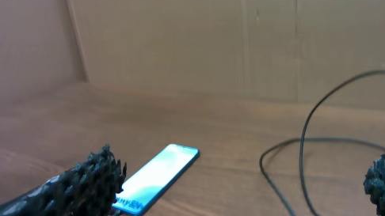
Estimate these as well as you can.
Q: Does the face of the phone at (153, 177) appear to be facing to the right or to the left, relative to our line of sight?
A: to the left
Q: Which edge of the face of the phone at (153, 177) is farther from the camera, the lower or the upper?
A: the upper edge
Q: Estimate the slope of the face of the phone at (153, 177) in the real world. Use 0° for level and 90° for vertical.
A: 1°
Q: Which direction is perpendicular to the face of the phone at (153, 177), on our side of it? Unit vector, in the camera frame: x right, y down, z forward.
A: x=-0.18, y=-0.90, z=-0.41
